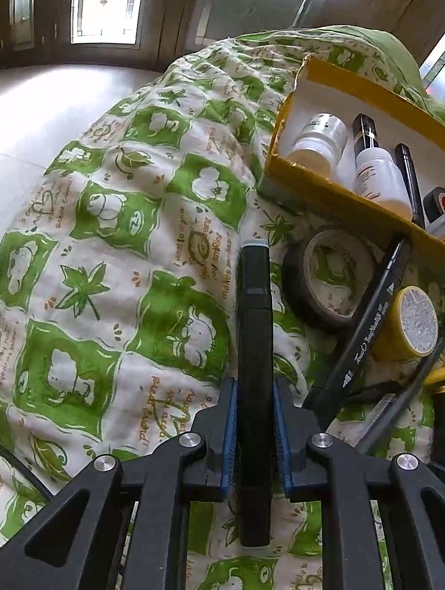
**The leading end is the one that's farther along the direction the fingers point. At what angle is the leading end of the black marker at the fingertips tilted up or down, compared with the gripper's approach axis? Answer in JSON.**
{"direction": "up", "degrees": 58}

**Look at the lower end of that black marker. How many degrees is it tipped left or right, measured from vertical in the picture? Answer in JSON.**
{"direction": "none", "degrees": 0}

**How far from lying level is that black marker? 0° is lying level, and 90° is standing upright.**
1°

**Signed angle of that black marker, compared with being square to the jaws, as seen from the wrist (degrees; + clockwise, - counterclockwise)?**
0

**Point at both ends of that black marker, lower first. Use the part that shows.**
(255, 547) and (253, 240)

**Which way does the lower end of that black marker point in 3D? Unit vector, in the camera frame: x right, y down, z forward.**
(-0.03, 0.93, -0.35)

